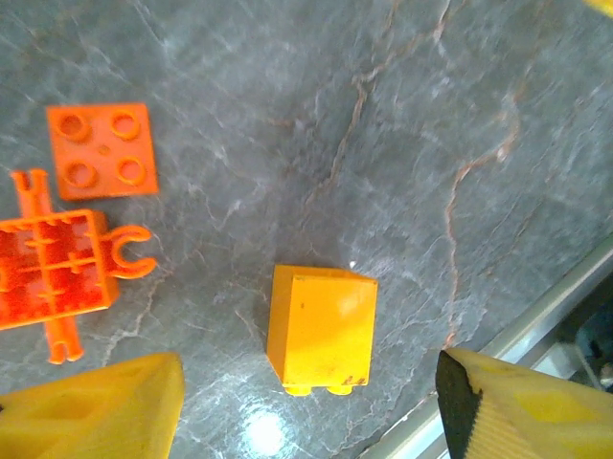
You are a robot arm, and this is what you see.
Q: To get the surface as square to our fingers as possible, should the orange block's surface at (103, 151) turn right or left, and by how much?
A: Turn it 20 degrees left.
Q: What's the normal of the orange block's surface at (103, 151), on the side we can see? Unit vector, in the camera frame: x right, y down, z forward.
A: x=0.30, y=0.01, z=-0.95
